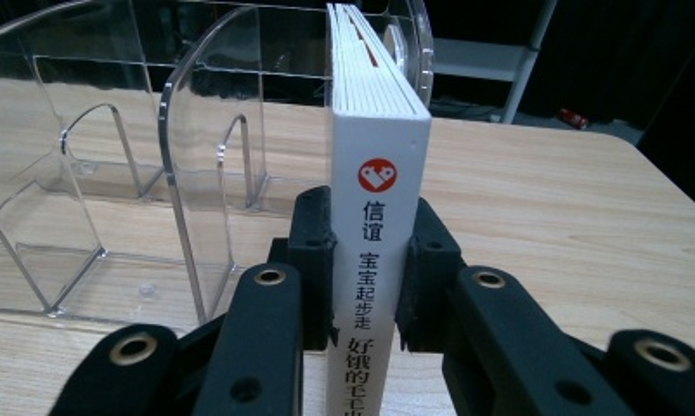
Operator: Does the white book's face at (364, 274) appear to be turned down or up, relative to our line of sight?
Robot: down
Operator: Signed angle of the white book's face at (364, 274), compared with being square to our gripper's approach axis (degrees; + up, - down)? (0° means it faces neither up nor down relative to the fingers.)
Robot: -10
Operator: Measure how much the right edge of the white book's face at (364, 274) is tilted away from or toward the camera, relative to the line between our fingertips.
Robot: 0 deg
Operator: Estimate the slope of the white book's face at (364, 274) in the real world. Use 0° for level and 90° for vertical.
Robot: 79 deg
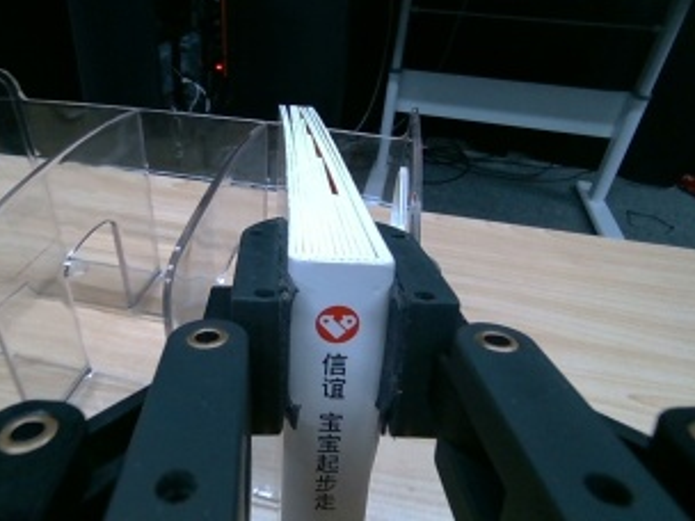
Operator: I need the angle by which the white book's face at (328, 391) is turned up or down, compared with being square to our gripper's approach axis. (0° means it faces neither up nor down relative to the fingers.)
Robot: down by 2 deg
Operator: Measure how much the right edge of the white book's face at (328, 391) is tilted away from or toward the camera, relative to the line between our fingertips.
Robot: away by 1 deg
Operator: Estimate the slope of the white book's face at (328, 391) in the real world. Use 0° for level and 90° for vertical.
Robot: 75 deg
